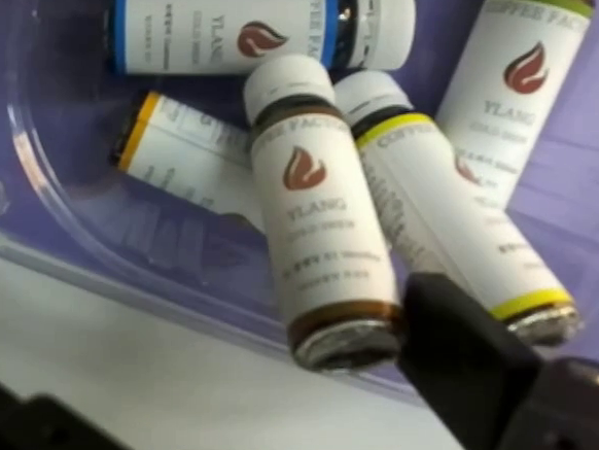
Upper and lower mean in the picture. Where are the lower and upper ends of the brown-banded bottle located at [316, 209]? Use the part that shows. [349, 371] and [285, 52]
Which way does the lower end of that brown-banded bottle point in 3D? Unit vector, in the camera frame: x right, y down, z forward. [0.15, 0.86, -0.48]
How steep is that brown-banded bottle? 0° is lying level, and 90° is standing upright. 41°
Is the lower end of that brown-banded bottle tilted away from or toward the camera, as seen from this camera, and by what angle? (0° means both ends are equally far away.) Toward the camera by 31°
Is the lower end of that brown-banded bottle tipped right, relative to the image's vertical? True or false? True
